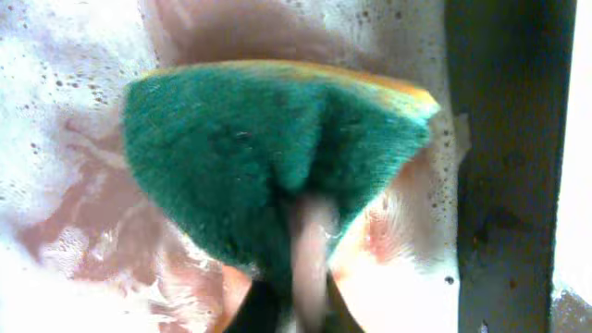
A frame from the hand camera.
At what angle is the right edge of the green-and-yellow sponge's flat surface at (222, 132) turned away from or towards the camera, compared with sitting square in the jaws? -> 5 deg towards the camera.
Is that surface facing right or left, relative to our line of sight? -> Left.
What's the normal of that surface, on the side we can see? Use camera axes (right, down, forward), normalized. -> [-0.10, 0.17, -0.98]
